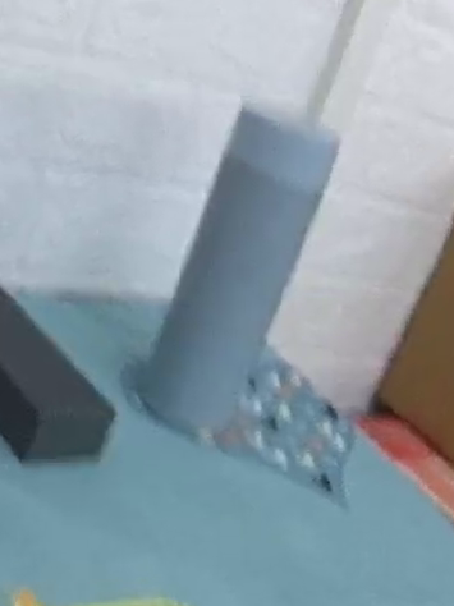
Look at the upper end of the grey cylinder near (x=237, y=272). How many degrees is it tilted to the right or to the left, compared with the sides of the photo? Right by 21°
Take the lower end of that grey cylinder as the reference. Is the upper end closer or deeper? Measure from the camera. Closer
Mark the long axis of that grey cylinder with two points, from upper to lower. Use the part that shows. (x=296, y=116) and (x=176, y=427)
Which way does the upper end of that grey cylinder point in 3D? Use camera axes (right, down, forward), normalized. [0.35, -0.88, -0.33]
